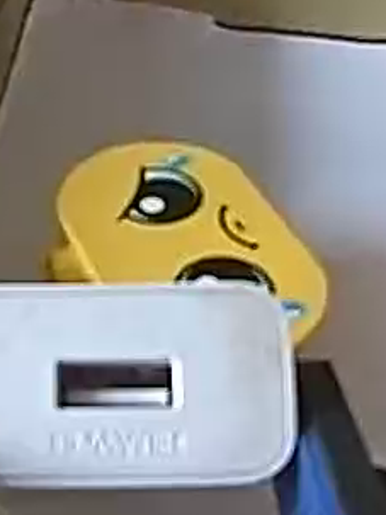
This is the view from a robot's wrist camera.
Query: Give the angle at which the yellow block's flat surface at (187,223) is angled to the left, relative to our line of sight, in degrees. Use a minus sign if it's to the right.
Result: -3
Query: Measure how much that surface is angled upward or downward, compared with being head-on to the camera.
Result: 50° upward
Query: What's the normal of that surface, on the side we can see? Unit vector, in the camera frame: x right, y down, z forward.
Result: [0.04, -0.74, -0.67]
